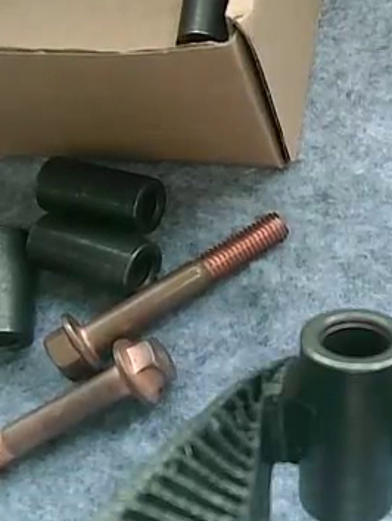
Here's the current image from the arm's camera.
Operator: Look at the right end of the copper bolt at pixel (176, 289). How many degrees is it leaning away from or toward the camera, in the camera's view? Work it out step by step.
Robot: Ends: right (284, 223); left (54, 364)
Axis, left to right (right, down, forward): x=0.84, y=-0.53, z=0.09
Result: 3° away from the camera
